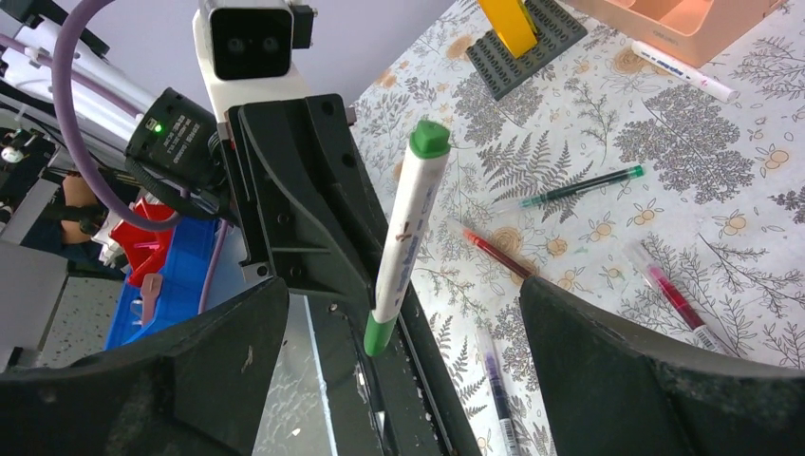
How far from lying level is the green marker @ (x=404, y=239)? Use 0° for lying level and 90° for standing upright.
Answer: 41 degrees.
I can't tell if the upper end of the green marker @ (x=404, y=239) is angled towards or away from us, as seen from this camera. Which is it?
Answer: Towards us.
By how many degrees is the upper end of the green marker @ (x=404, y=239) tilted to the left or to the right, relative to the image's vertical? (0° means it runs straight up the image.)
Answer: To the right by 15 degrees.
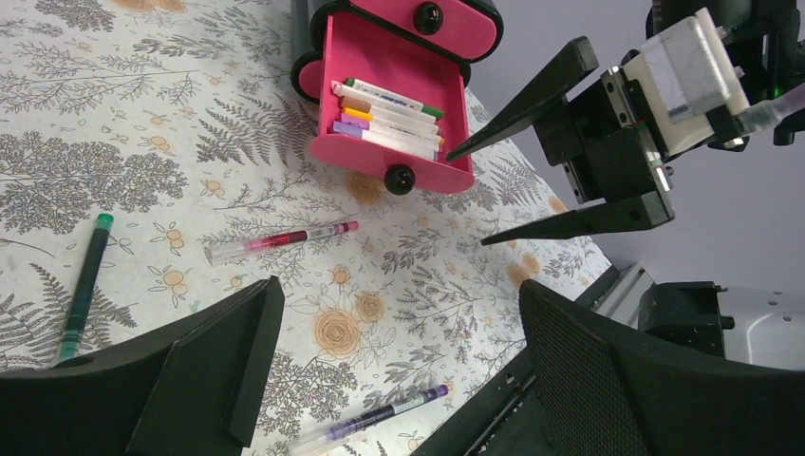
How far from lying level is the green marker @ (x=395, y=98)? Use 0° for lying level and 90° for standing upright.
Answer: 0 degrees.
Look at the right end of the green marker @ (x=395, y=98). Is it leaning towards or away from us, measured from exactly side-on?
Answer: Away from us.
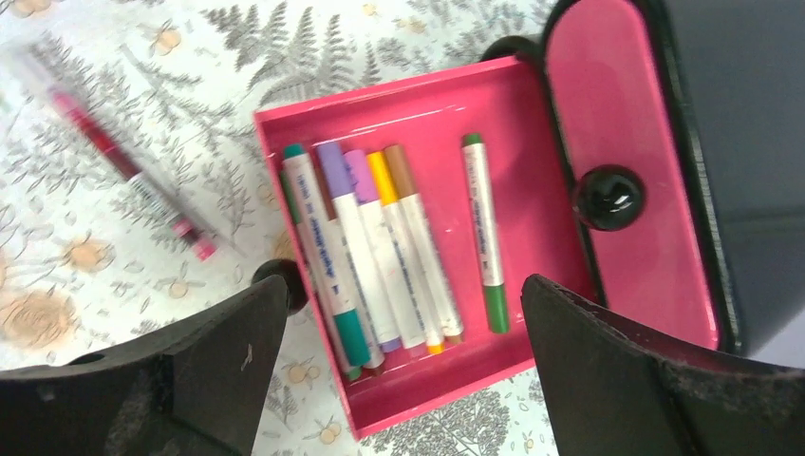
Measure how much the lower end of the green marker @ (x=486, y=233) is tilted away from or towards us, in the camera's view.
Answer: Away from us by 4 degrees.
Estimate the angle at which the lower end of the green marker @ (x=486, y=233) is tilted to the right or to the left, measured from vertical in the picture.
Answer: To the right by 8 degrees.
